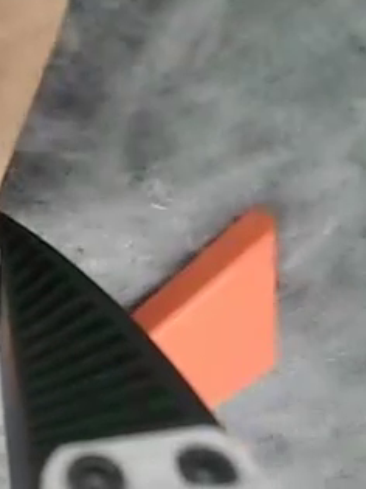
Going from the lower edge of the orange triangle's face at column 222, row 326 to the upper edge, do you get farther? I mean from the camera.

No

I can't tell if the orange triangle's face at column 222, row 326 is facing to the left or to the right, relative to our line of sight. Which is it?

Right

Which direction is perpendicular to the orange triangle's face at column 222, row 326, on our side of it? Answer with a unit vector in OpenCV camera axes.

x=0.19, y=0.68, z=-0.71

